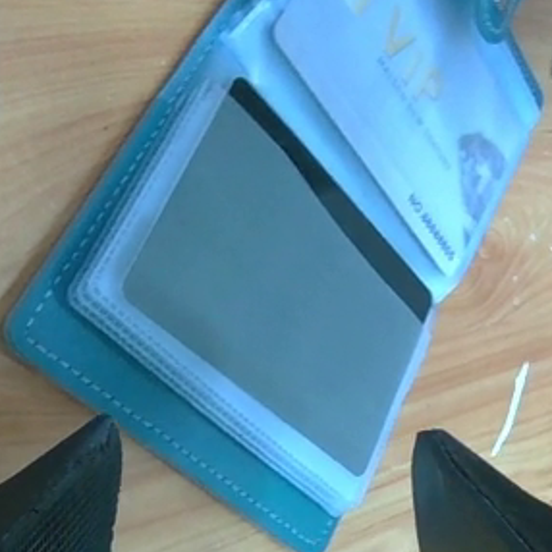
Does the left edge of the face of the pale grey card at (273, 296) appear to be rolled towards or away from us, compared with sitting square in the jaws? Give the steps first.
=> Normal (right, down, forward): [0.66, 0.06, -0.75]
Line between the fingertips: [1.00, 0.02, -0.01]
Result: towards
